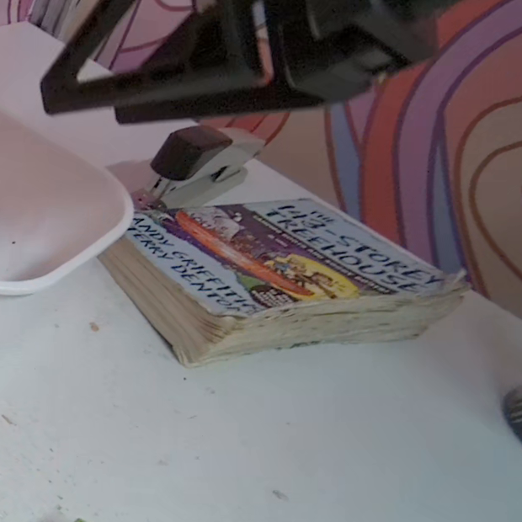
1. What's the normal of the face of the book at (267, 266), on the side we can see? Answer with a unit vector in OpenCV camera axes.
(0.46, -0.80, -0.38)
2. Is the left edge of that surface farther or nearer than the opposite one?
nearer
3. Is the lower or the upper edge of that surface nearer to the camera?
lower
